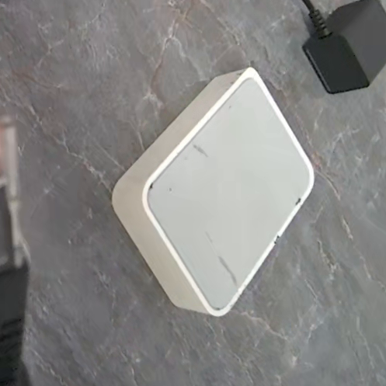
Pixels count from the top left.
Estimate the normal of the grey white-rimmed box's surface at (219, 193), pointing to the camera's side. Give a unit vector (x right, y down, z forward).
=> x=0.71, y=-0.06, z=-0.70
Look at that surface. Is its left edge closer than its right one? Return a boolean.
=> true
